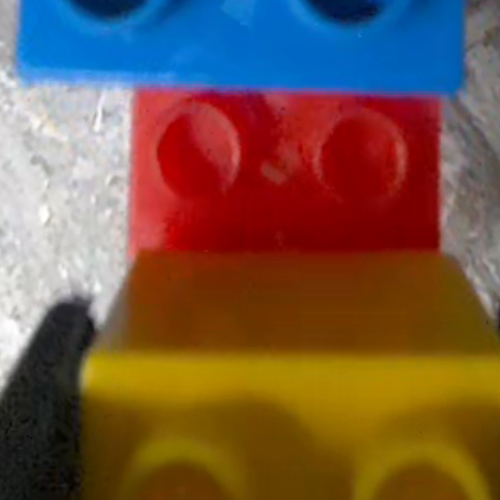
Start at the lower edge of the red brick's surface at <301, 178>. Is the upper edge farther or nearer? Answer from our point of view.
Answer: Nearer
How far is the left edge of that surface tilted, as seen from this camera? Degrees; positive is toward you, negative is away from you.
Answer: 0
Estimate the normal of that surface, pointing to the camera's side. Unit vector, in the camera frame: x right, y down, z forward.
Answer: (-0.04, 0.44, -0.90)
